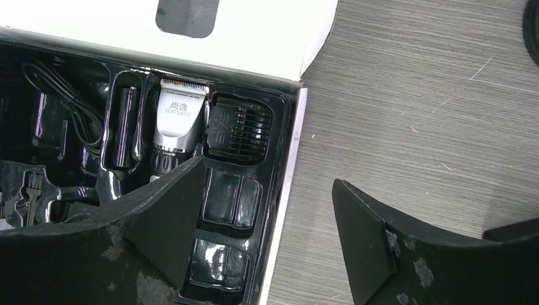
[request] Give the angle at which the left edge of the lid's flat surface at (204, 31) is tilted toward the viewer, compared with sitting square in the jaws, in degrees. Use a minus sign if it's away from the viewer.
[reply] -2
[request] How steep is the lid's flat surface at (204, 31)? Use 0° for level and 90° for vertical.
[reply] 2 degrees
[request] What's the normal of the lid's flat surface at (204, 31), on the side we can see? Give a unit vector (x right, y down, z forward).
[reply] (-0.04, 0.05, -1.00)
